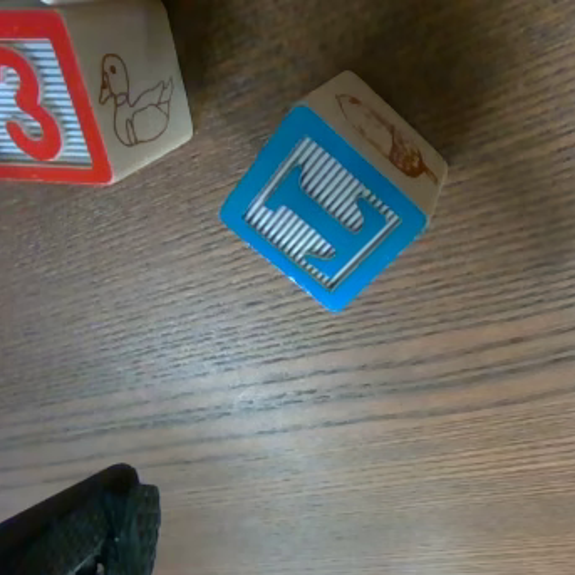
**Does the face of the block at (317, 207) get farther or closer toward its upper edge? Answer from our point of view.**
closer

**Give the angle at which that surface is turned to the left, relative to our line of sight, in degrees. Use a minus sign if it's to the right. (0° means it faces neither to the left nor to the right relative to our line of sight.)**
21

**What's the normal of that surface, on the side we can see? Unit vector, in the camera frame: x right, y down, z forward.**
[-0.36, 0.52, -0.77]

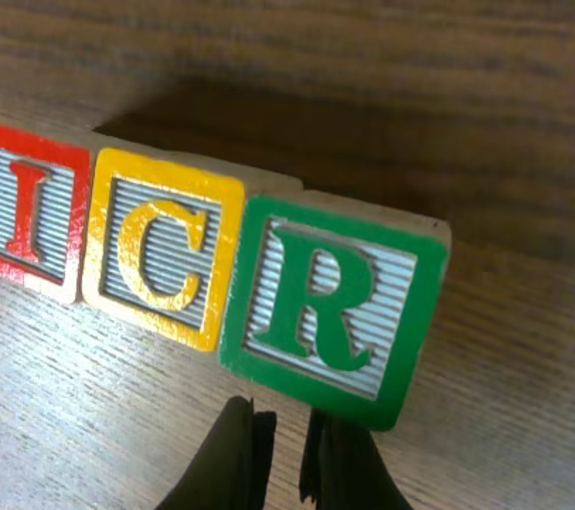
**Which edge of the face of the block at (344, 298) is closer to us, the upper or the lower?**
the upper edge

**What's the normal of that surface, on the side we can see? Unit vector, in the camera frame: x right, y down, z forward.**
[-0.32, 0.14, -0.94]

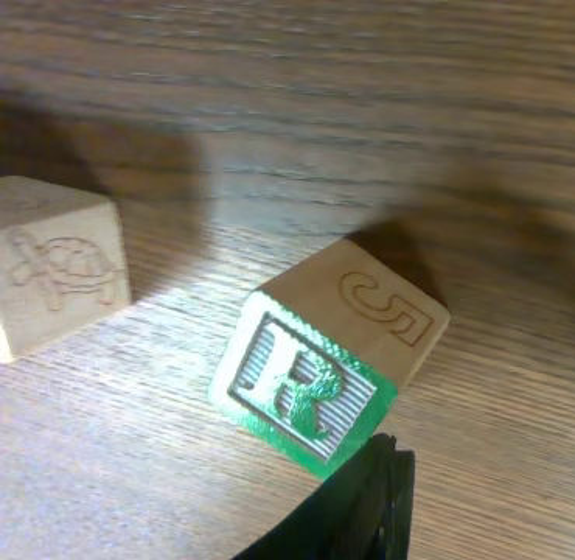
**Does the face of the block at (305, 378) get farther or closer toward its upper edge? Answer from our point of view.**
closer

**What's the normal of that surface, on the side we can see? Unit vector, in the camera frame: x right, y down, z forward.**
[-0.56, 0.27, -0.79]

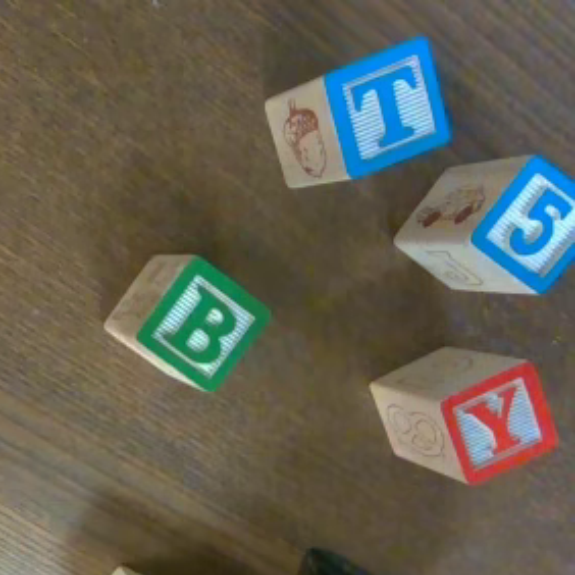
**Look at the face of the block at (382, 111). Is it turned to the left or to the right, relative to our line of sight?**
to the right

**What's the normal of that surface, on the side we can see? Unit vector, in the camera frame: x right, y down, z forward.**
[0.47, 0.06, -0.88]

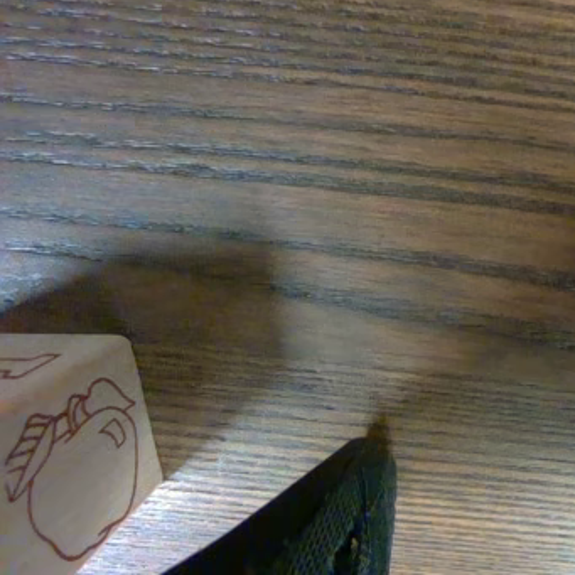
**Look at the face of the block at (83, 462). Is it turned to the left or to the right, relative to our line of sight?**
to the right

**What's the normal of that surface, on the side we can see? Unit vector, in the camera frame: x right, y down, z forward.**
[0.91, -0.01, -0.41]

